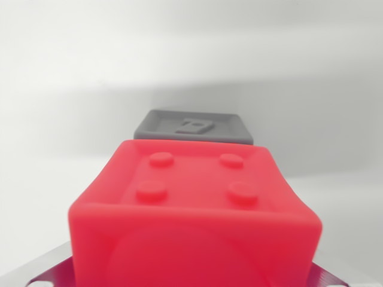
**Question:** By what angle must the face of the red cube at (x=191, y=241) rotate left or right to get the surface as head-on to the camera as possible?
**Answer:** 0°

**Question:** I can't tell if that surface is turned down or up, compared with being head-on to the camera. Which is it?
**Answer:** down

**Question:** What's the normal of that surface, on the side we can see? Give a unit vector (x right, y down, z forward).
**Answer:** [0.00, 0.36, -0.93]

